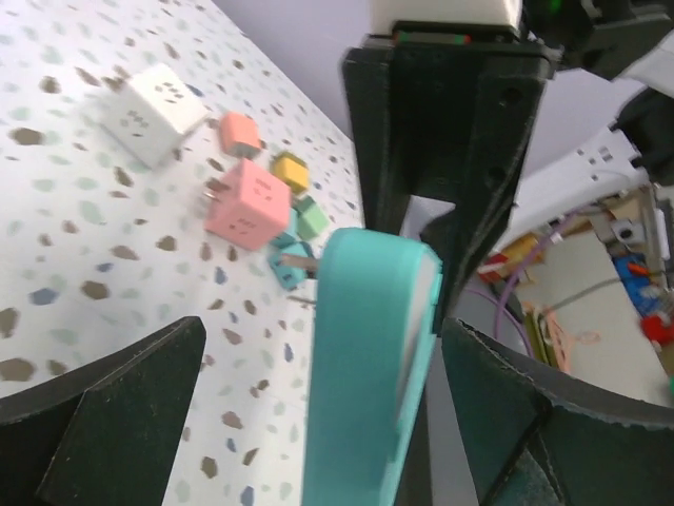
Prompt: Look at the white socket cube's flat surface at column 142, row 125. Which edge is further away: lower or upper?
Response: lower

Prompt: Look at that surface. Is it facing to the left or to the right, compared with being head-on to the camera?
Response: left

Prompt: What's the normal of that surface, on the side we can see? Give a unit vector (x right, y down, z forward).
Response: (-0.25, 0.63, -0.73)

